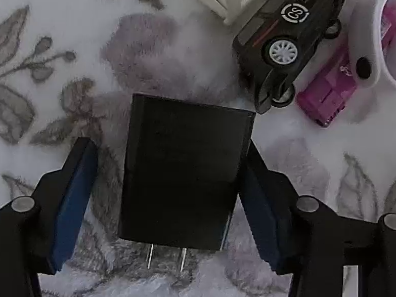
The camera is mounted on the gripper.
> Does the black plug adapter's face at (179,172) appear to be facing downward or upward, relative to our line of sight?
Down
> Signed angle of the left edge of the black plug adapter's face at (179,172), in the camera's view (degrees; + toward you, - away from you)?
2
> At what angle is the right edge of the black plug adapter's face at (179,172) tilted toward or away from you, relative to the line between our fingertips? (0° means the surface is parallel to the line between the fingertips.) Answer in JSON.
{"direction": "toward", "degrees": 2}
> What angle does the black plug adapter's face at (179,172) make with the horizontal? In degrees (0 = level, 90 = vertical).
6°
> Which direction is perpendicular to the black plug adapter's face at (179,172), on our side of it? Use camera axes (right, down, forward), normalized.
x=0.09, y=0.15, z=-0.98
